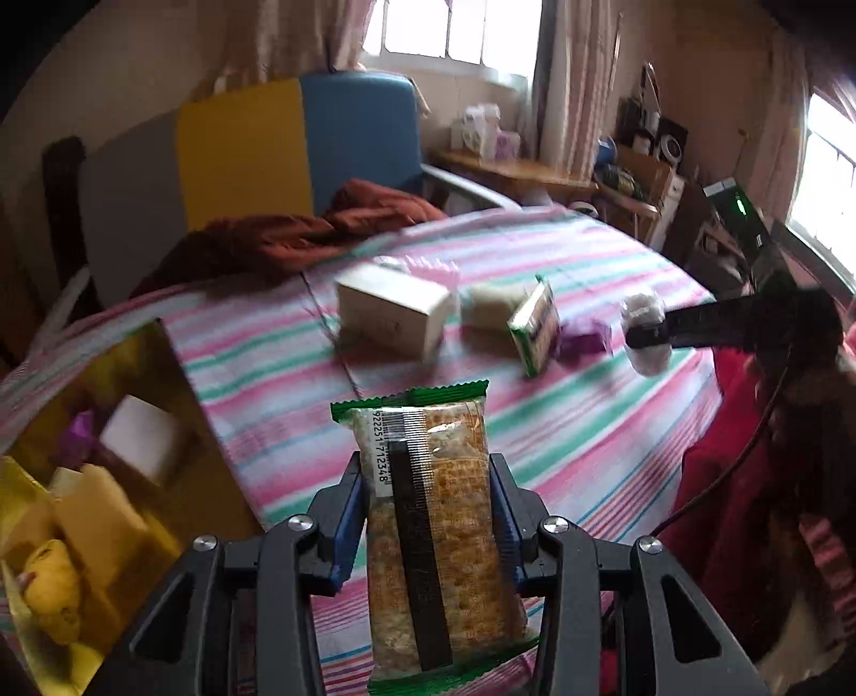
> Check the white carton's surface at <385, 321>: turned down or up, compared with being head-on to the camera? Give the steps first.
Normal (right, down, forward): x=-0.44, y=0.52, z=-0.74
Result: Down.
